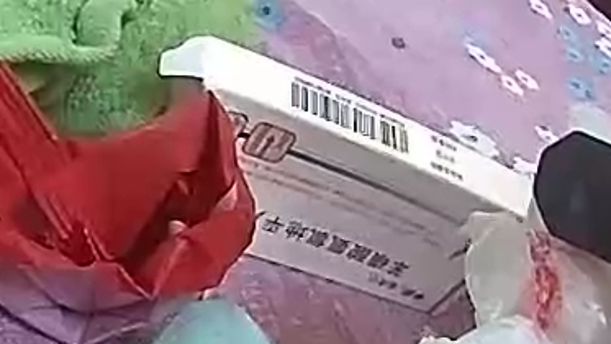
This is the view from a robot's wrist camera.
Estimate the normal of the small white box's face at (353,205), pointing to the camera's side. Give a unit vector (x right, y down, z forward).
(0.10, 0.74, -0.67)
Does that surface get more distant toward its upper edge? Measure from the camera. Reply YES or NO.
NO
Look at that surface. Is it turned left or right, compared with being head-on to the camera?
right
